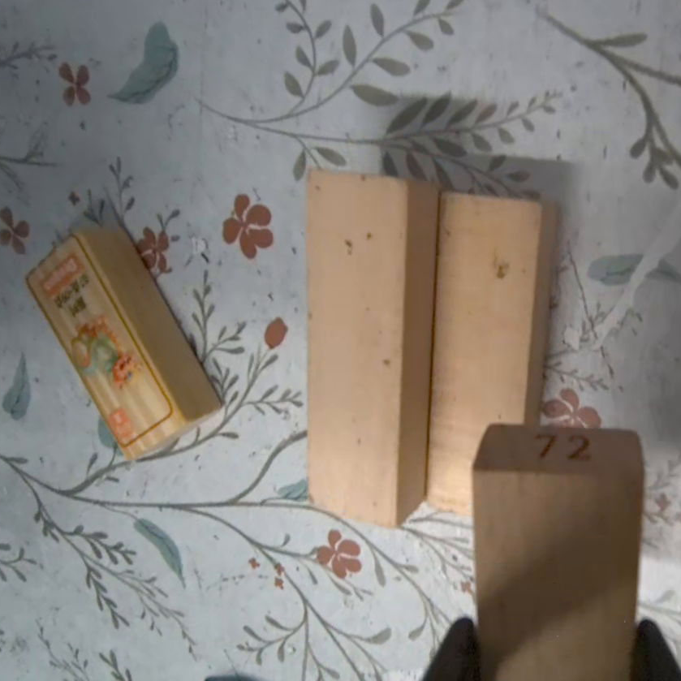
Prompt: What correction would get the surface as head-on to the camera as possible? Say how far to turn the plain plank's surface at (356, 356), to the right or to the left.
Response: Turn it 35 degrees to the right.

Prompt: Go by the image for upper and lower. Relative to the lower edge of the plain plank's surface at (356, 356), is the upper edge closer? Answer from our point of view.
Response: Yes.

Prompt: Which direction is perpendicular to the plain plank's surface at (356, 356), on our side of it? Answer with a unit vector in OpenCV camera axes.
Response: x=-0.58, y=0.20, z=-0.79

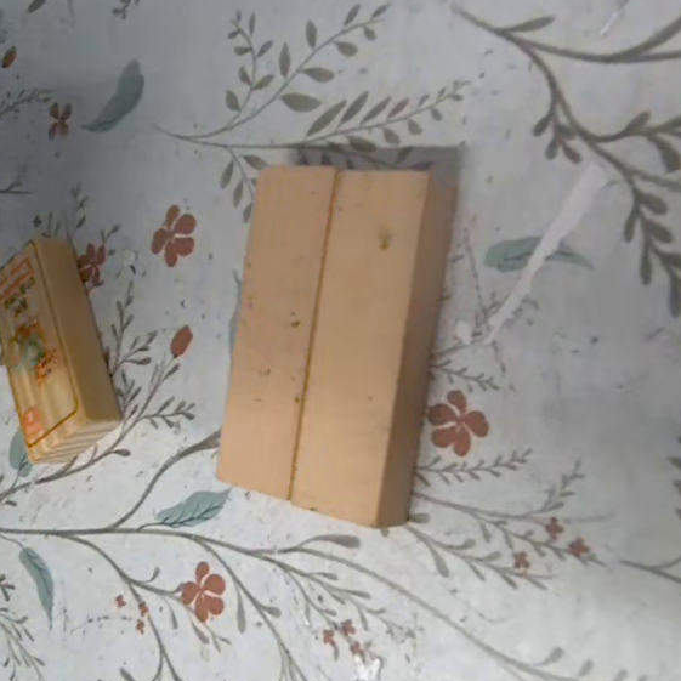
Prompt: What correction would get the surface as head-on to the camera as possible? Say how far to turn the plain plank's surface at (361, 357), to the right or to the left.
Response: Turn it 32 degrees to the right.

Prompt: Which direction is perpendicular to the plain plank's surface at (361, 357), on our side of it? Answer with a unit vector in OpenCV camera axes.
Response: x=-0.55, y=-0.11, z=-0.83

